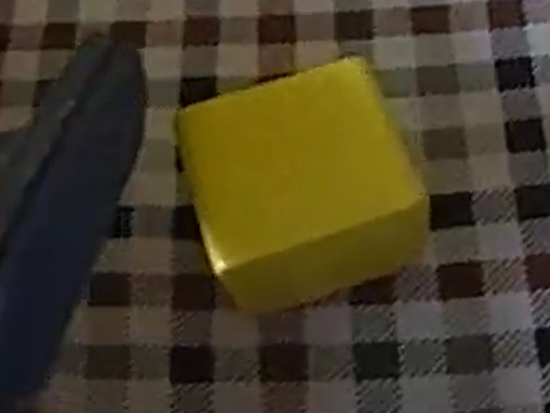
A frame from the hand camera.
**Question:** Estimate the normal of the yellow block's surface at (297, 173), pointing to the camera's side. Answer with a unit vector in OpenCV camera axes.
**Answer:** [-0.15, -0.33, -0.93]

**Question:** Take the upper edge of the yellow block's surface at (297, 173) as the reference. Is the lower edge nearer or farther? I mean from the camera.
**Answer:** nearer

